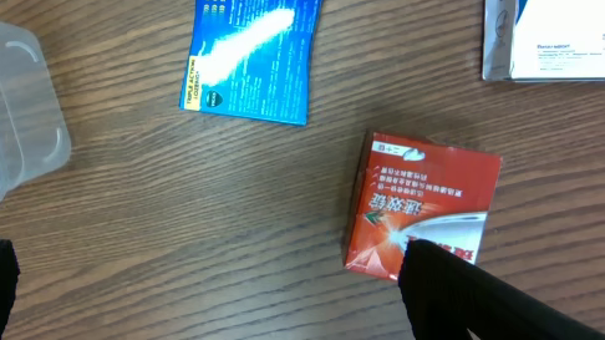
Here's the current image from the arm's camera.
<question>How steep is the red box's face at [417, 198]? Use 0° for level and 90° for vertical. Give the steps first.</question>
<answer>Normal (right, down, forward): x=0.02, y=0.17, z=-0.99
Up: x=0.02, y=0.18, z=-0.98
Result: 1°.</answer>
